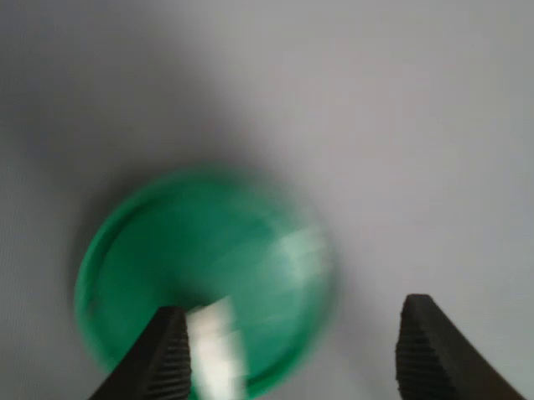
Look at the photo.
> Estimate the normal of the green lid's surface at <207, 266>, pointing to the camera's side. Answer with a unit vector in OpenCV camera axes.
[0.09, 0.30, -0.95]
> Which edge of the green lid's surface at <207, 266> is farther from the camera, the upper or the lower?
the lower edge
